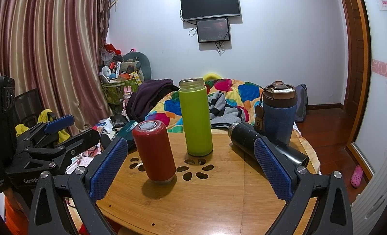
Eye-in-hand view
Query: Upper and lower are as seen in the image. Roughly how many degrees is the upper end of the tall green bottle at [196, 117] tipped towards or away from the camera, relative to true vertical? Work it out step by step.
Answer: Ends: upper [190, 78]; lower [201, 156]
Axis, lower to upper (right, down, forward): x=-0.14, y=-0.92, z=-0.38
Up: x=-0.11, y=-0.90, z=-0.41
Result: Away by 2°.
